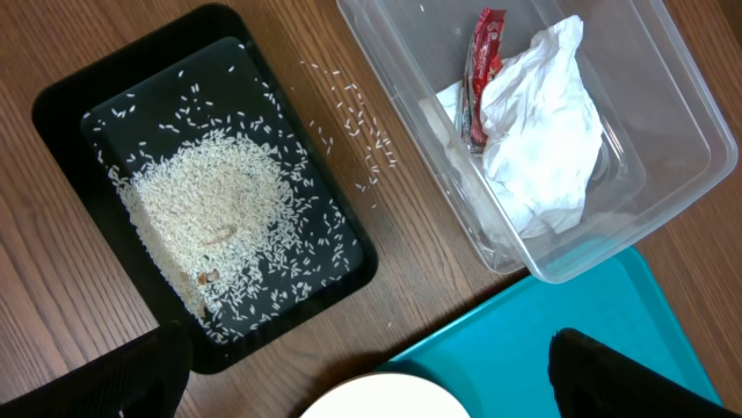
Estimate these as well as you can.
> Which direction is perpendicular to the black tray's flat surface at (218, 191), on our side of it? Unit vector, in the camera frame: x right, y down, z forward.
(0.10, 0.00, -1.00)
